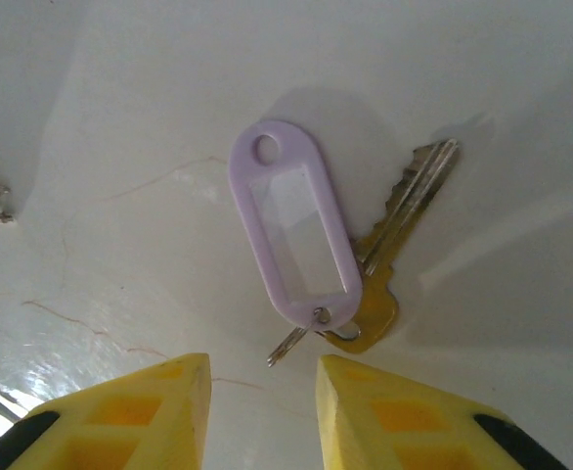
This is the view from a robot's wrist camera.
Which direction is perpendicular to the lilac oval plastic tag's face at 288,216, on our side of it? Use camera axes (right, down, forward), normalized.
[-0.33, 0.33, -0.88]
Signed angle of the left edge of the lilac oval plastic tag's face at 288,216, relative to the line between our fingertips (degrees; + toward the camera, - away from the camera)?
-22
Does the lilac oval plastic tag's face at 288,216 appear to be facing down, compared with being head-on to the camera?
Yes.
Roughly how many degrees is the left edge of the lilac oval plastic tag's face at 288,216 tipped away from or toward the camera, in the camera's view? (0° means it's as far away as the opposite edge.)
20° away.
